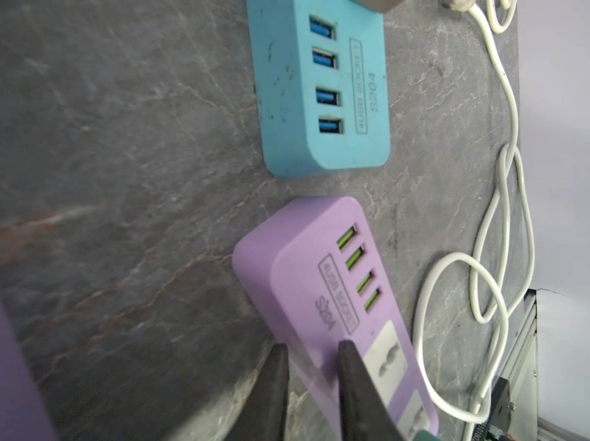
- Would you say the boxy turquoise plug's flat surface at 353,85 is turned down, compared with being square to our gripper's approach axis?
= no
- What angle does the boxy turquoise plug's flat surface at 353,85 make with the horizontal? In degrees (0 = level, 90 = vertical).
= 1 degree
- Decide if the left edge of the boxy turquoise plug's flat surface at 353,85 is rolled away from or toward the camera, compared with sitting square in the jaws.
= toward the camera
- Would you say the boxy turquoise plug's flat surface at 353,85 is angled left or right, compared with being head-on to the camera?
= right
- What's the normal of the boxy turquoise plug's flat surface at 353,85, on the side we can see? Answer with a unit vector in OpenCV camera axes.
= x=0.56, y=0.04, z=-0.82
